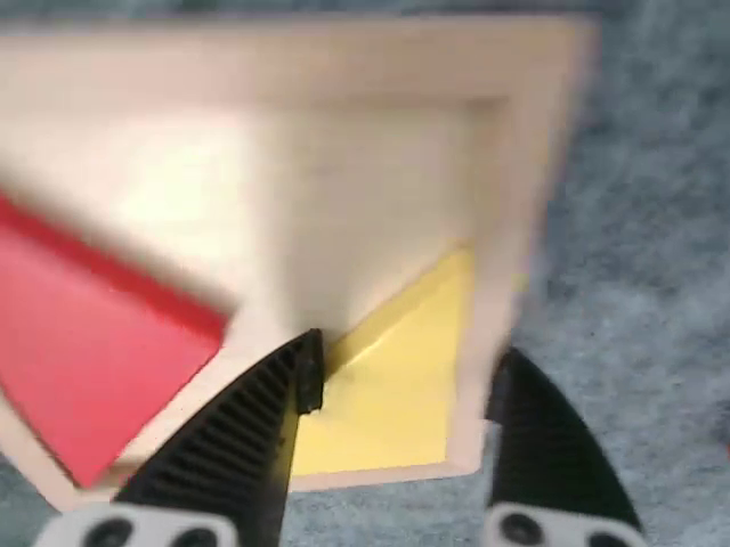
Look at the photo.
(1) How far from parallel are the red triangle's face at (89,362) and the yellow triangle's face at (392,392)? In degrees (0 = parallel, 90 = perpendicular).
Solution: 2 degrees
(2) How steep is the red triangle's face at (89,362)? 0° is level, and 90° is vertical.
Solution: 1 degree
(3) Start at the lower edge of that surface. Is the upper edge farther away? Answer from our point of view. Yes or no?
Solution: no
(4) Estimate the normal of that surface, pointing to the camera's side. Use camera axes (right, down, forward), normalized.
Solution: x=0.03, y=0.64, z=-0.77
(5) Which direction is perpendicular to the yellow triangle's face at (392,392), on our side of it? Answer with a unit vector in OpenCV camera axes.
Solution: x=0.06, y=0.65, z=-0.76
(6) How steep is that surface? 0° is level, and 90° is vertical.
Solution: 2 degrees
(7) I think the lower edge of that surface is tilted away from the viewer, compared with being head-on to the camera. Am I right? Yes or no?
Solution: yes
